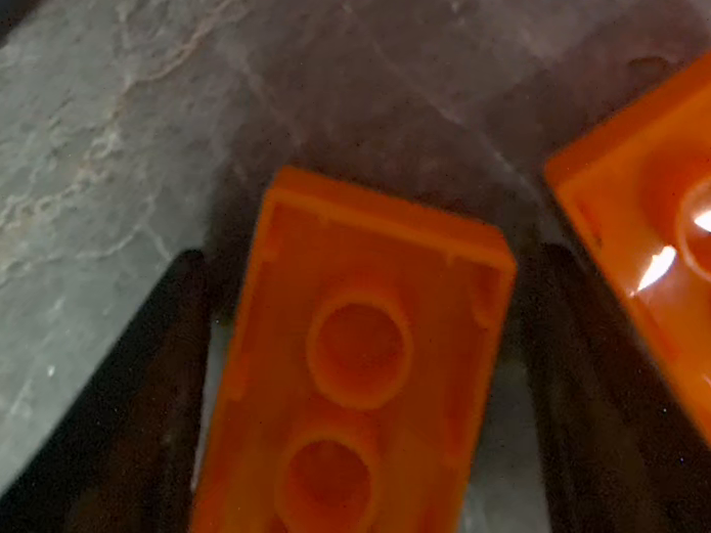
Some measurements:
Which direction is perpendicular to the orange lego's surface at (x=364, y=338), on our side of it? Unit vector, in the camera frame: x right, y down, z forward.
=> (-0.01, 0.31, -0.95)
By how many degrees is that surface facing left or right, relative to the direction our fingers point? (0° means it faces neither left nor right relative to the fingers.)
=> 0 degrees.
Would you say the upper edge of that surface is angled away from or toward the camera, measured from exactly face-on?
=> Toward.
